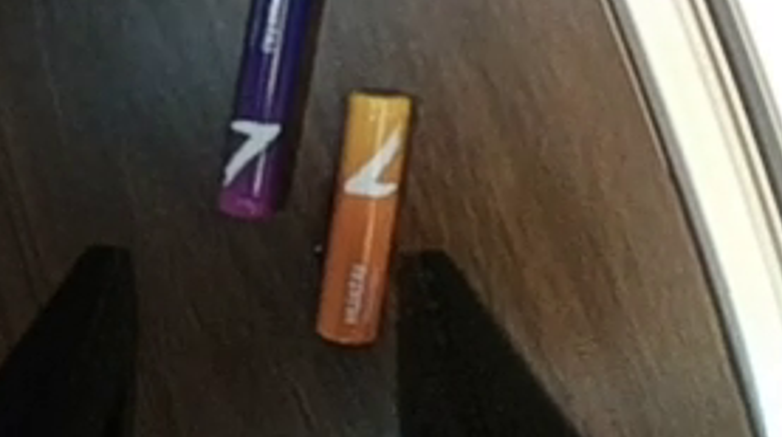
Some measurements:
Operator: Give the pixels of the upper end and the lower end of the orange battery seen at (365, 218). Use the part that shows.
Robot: (384, 92) and (344, 344)
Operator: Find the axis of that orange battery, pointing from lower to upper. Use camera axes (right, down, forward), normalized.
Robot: (0.14, -0.96, -0.25)
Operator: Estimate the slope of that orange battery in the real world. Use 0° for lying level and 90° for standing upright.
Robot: 1 degree
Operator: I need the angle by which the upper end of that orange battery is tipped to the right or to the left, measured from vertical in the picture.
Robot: Right by 9 degrees
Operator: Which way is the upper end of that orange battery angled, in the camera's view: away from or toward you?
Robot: Toward
